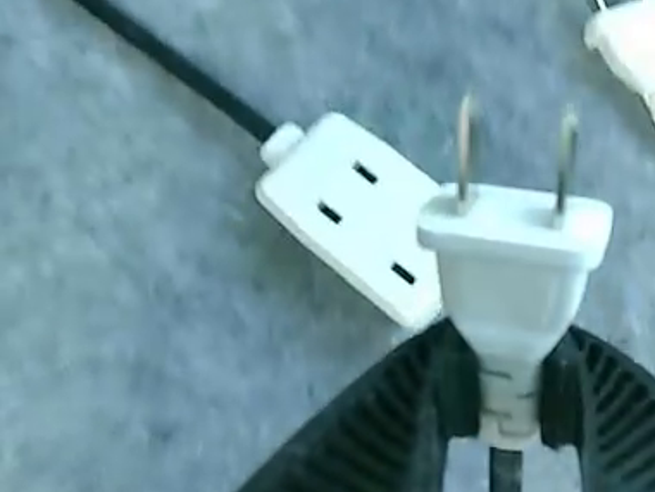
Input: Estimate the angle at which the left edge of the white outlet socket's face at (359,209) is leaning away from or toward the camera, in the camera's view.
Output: Away from the camera by 5 degrees.
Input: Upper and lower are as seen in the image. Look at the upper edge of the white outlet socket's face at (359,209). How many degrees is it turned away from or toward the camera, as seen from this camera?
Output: Away from the camera by 19 degrees.
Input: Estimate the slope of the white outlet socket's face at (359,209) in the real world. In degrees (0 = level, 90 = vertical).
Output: 6 degrees.
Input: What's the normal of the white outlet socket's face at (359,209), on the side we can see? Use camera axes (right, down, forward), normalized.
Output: x=-0.11, y=-0.28, z=-0.95
